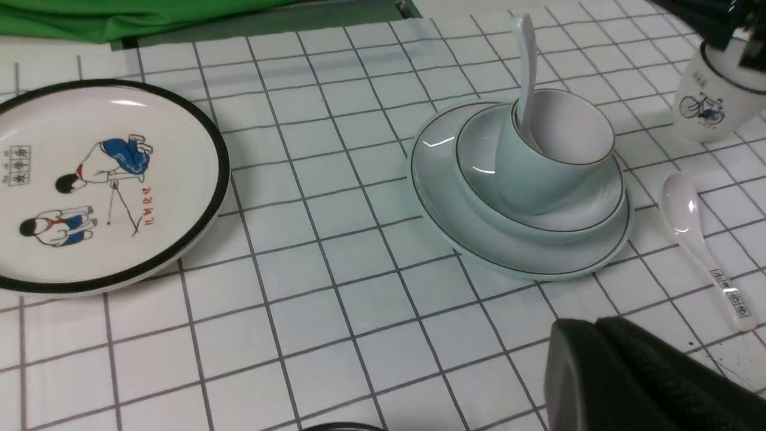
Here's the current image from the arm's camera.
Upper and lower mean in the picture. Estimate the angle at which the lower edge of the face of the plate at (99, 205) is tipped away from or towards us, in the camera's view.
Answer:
38° towards us.
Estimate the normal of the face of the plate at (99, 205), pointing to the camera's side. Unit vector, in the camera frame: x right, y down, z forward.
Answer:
[0.14, -0.58, -0.81]
